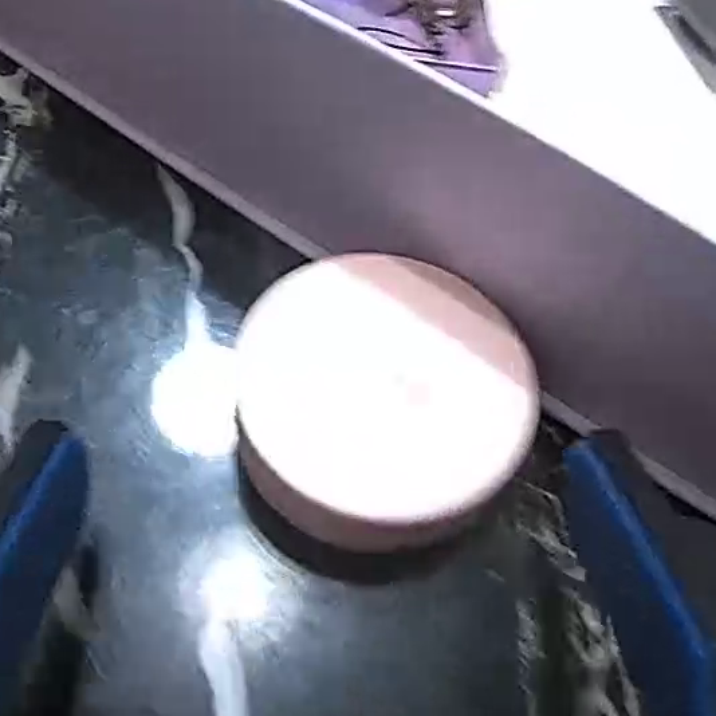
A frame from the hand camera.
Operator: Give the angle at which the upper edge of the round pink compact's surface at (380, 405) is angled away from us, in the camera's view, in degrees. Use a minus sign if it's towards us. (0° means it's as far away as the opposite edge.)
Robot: 25
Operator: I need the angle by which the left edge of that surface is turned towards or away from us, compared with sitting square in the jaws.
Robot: Towards us by 6°.
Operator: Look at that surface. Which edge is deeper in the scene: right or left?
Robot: The right edge.
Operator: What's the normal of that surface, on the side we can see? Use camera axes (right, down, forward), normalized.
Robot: (0.15, -0.47, -0.87)
